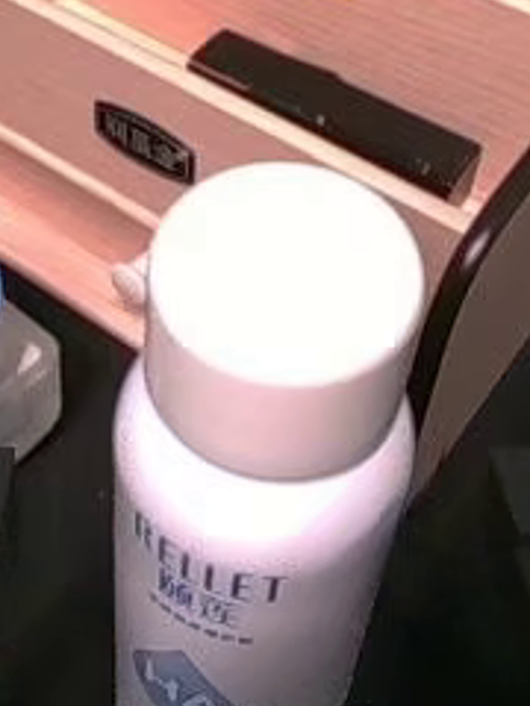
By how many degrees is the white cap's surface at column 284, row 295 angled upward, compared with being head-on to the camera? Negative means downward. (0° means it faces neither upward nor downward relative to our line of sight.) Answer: 36
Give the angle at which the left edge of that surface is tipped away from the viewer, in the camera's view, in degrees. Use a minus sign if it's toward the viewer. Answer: -7
